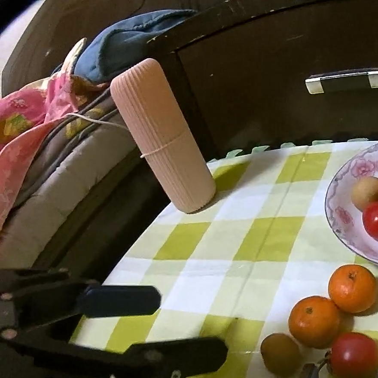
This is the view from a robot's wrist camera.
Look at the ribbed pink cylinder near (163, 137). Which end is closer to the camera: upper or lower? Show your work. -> Ends: lower (202, 207); upper (130, 68)
Axis, upper to lower (right, down, forward): x=0.48, y=0.78, z=0.40
Result: upper
